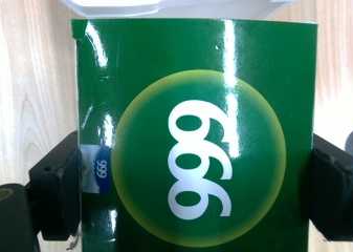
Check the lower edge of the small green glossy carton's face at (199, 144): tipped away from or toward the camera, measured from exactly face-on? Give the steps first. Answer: Normal (right, down, forward): [0.04, 0.09, -1.00]
Result: Away
